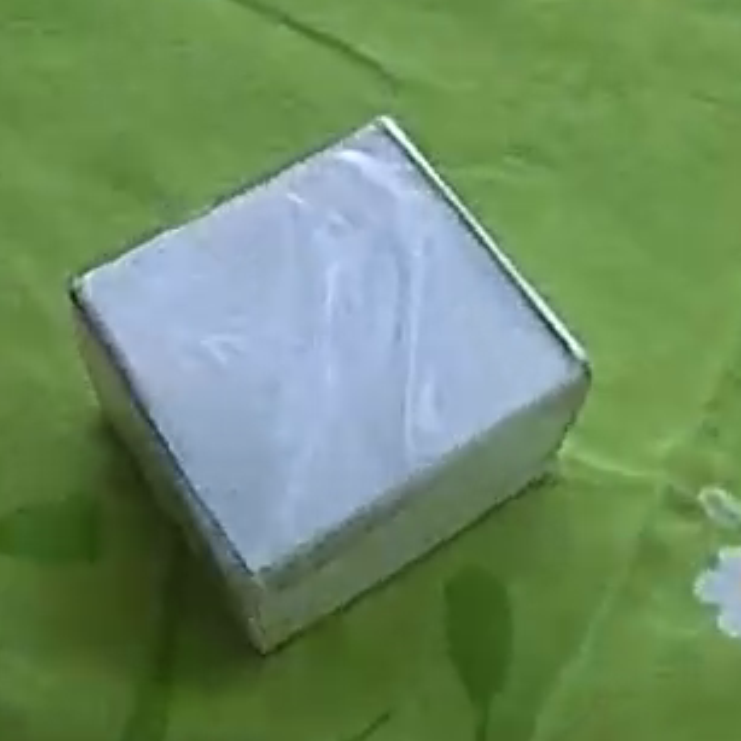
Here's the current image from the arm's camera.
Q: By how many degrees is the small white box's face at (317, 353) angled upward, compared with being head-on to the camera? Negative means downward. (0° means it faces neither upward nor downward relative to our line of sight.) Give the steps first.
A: Normal (right, down, forward): x=0.03, y=-0.35, z=-0.94
Result: 21
